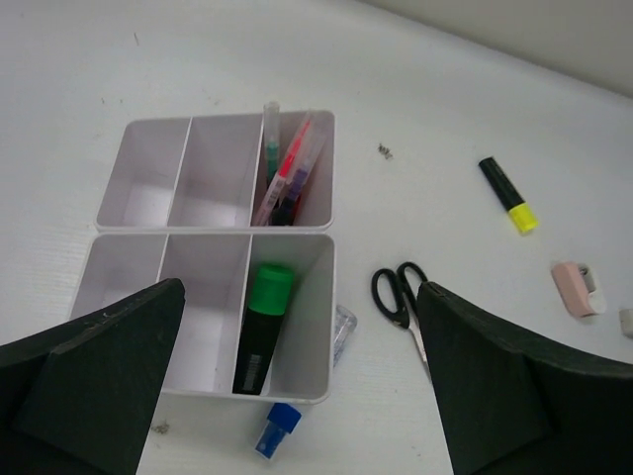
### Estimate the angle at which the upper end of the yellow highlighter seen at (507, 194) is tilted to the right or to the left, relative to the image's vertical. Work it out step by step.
Ends: upper (484, 158); lower (531, 230)
Result: 33 degrees left

